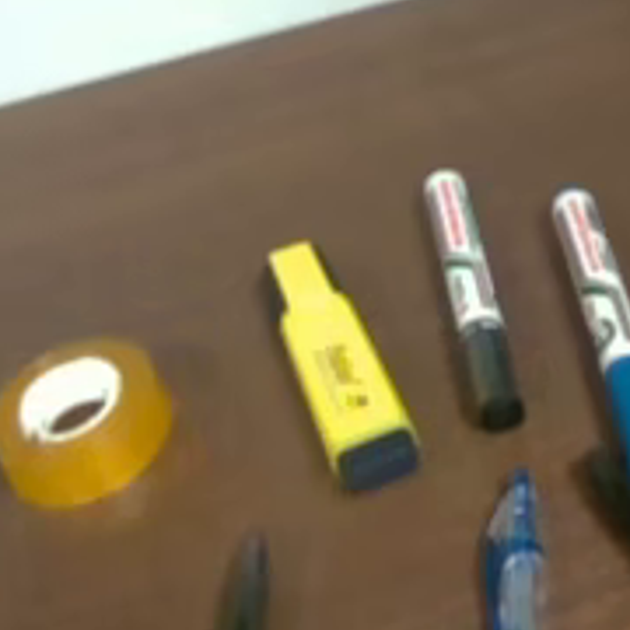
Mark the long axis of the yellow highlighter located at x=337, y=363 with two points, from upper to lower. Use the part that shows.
x=285, y=247 and x=389, y=481
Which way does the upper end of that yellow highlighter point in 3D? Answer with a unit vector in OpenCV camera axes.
(-0.25, -0.57, 0.78)
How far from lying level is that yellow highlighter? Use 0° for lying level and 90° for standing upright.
2°
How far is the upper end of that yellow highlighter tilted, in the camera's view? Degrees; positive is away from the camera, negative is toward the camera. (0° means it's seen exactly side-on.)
49
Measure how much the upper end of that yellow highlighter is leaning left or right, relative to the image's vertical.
left by 24°
